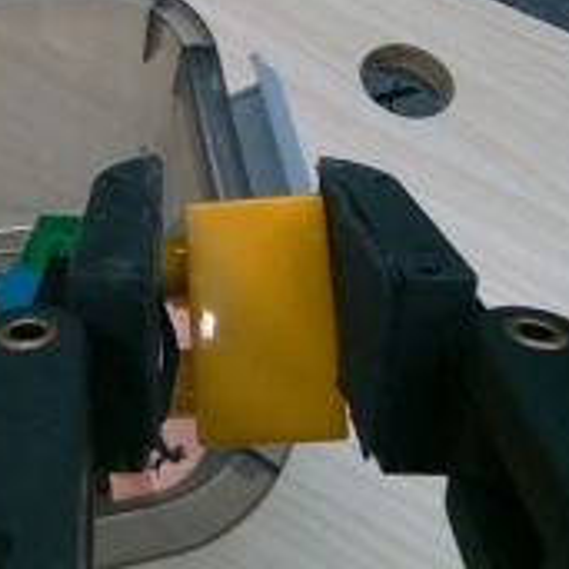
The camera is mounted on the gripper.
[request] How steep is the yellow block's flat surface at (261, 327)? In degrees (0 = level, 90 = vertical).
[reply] 22 degrees.
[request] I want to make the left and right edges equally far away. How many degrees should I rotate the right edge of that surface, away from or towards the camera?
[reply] Turn it 4 degrees towards the camera.
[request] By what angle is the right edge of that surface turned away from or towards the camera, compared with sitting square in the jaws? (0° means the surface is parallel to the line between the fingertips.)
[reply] 3 degrees towards the camera.
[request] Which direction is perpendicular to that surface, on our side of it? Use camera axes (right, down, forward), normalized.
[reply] (0.09, -0.03, -1.00)
